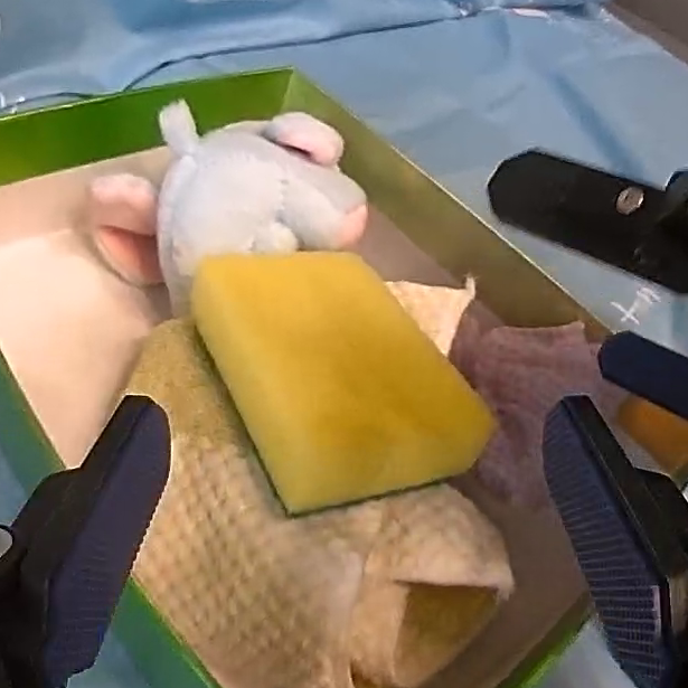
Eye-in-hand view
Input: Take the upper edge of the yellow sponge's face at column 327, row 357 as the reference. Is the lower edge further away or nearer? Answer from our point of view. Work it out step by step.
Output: Normal (right, down, forward): [0.22, -0.69, -0.69]
Result: Nearer
